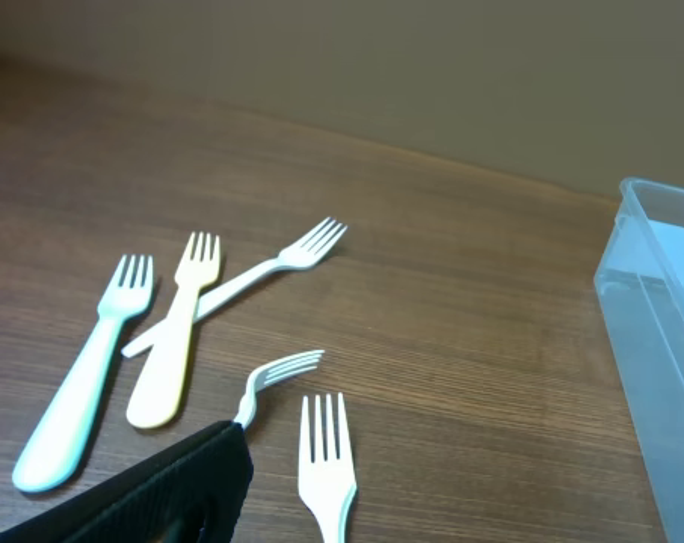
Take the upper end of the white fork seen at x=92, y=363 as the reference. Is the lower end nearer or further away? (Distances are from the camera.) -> nearer
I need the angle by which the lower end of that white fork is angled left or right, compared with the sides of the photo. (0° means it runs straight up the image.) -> left by 25 deg
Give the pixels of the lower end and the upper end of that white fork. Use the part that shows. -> x=33, y=491 and x=141, y=254
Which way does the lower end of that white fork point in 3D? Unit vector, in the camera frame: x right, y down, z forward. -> x=0.05, y=0.59, z=-0.80
